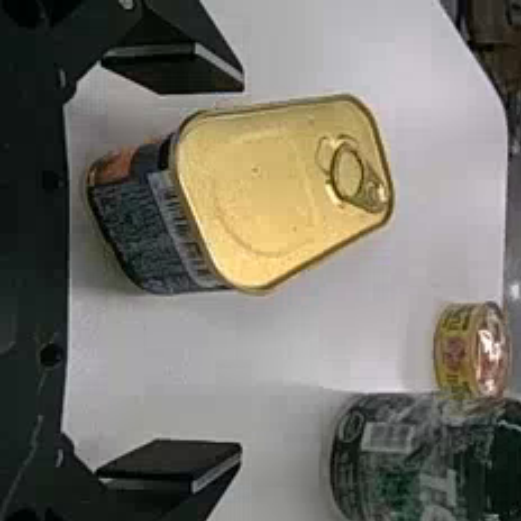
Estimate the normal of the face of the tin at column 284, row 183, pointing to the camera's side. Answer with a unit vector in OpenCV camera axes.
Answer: [0.66, -0.09, -0.75]
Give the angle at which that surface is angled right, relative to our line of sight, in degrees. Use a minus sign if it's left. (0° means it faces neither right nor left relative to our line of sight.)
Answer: 45
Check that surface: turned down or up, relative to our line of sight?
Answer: up
